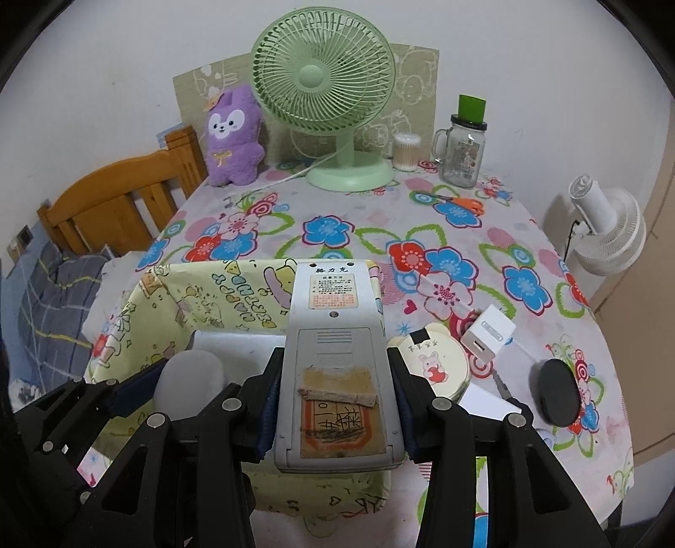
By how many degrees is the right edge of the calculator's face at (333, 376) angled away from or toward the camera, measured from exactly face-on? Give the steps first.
Normal (right, down, forward): (-0.03, -0.81, -0.58)
Result: toward by 3 degrees
